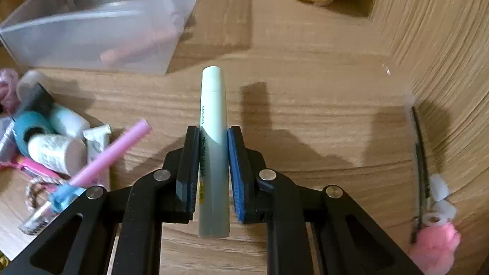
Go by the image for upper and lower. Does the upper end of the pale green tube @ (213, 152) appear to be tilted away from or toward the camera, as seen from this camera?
Away
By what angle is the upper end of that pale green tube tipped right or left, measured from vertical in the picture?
Left by 1 degree
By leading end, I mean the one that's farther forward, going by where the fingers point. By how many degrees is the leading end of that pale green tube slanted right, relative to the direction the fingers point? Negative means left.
0
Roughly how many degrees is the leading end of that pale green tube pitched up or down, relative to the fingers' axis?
Up by 36 degrees
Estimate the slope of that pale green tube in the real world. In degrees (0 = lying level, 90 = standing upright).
3 degrees
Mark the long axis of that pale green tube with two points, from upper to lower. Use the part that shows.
(212, 66) and (214, 237)
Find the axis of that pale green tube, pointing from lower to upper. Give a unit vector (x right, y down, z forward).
[-0.09, -0.91, 0.40]
